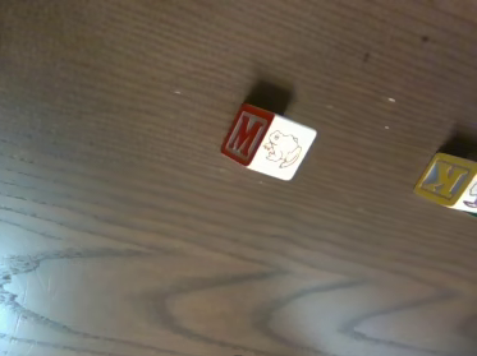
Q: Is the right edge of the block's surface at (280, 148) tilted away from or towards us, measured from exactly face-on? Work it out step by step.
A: Normal (right, down, forward): [0.52, 0.37, -0.76]
Result: Away.
